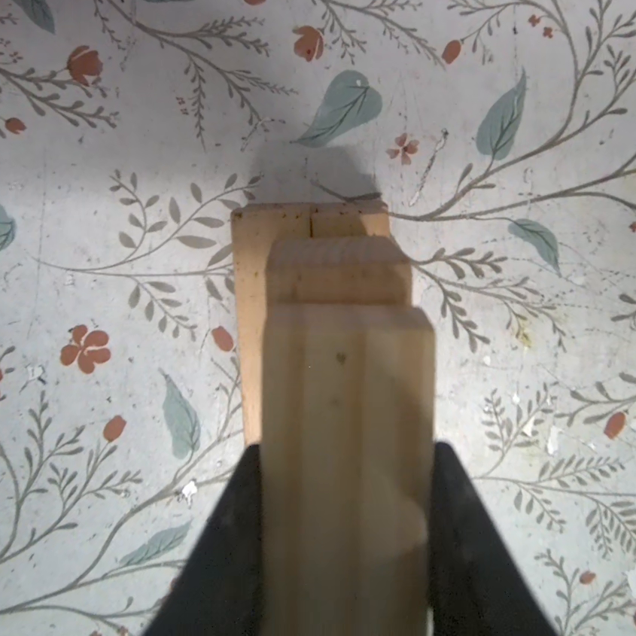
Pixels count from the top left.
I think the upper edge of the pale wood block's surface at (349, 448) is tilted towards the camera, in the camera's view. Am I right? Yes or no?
yes
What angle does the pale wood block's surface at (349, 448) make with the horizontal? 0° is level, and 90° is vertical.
7 degrees
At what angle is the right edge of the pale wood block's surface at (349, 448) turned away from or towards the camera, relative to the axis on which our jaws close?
1 degree away
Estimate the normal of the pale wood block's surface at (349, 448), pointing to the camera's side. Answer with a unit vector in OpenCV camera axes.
[-0.03, 0.20, -0.98]
